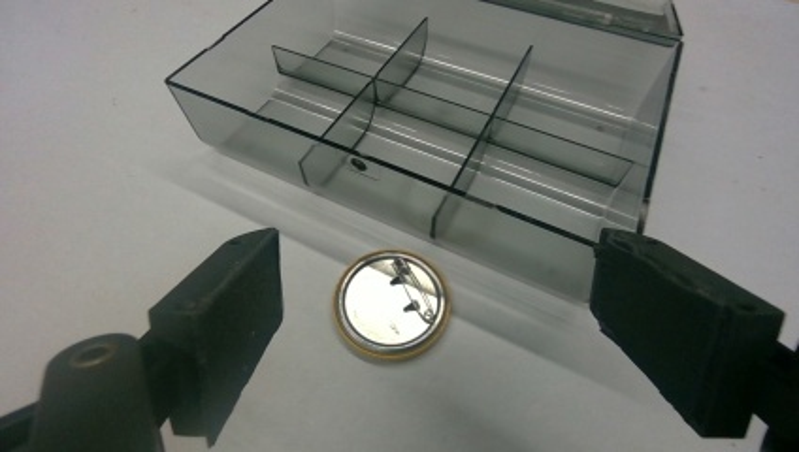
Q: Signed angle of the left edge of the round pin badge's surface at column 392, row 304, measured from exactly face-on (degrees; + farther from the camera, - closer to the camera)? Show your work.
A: Normal (right, down, forward): [0.00, -0.55, -0.84]
Result: 1
